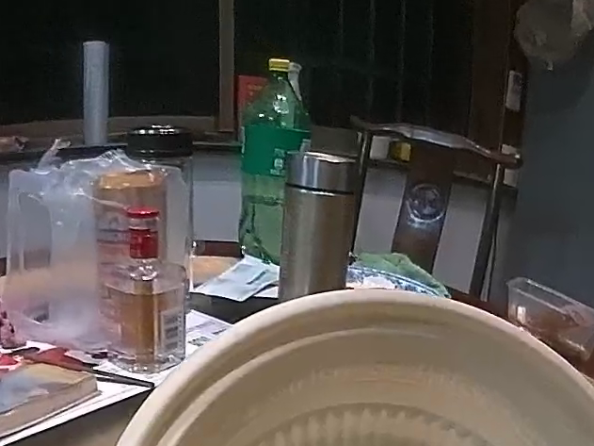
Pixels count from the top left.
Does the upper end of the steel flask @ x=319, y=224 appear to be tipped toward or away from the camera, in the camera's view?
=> Toward
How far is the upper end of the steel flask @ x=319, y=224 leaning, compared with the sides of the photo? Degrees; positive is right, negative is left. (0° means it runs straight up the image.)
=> 5
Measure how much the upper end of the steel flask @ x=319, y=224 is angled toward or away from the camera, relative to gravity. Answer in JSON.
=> {"direction": "none", "degrees": 0}
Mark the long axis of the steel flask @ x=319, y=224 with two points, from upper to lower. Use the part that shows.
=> x=325, y=143 and x=311, y=305
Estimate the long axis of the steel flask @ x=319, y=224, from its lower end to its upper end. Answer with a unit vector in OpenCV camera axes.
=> x=0.10, y=-0.98, z=-0.18
